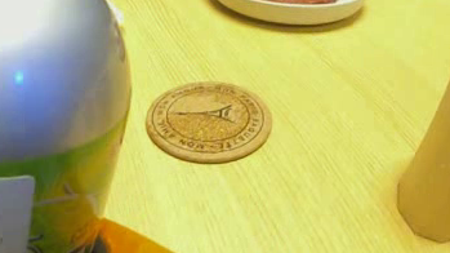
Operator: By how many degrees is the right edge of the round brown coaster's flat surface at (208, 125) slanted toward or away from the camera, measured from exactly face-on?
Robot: 6° away.
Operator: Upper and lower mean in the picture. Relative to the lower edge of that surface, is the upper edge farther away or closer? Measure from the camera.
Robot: Farther away.
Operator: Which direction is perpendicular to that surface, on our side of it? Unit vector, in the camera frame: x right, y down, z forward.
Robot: x=0.09, y=-0.75, z=-0.66
